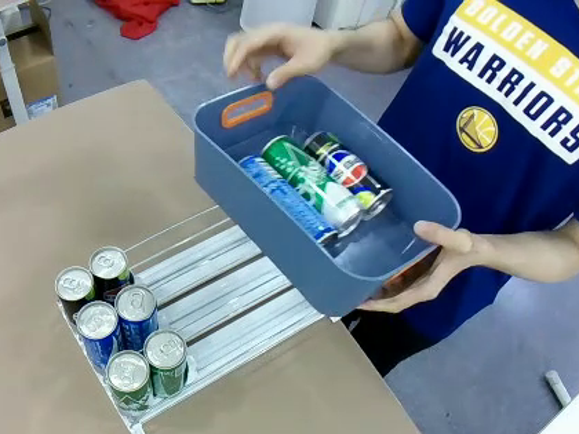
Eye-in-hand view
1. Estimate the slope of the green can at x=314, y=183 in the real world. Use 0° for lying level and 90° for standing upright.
3°
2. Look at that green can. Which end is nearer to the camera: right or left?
The right end
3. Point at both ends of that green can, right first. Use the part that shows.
x=356, y=226 and x=270, y=141
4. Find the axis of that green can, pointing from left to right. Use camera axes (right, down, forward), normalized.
[0.61, 0.67, -0.43]
